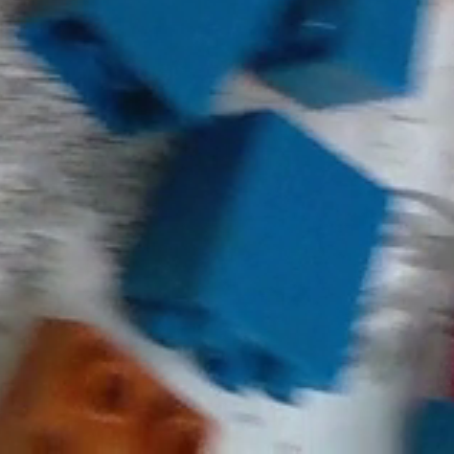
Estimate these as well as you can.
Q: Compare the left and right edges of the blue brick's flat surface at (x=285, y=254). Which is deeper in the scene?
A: Right
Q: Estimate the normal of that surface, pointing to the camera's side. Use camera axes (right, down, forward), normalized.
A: x=0.55, y=-0.03, z=-0.83
